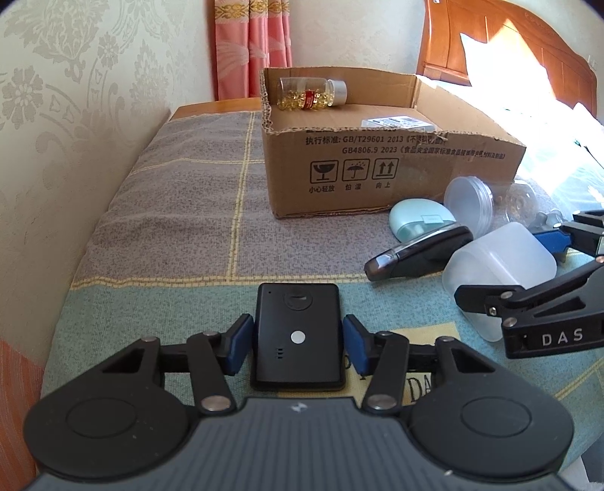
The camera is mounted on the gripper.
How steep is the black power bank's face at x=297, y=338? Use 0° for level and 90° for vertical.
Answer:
3 degrees
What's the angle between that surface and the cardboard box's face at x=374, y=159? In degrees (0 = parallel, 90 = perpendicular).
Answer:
89 degrees
